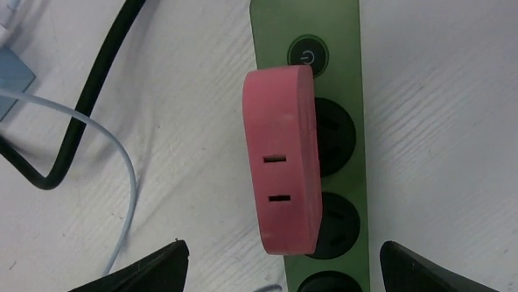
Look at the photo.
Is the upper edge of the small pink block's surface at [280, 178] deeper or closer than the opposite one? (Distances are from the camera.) closer
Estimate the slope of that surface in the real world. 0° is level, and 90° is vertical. 2 degrees
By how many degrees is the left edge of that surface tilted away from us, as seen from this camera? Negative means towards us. 5
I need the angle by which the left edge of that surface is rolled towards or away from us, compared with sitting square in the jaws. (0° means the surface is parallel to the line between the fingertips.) away from us by 3 degrees
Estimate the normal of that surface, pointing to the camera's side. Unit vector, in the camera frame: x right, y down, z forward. (-0.14, 0.19, -0.97)
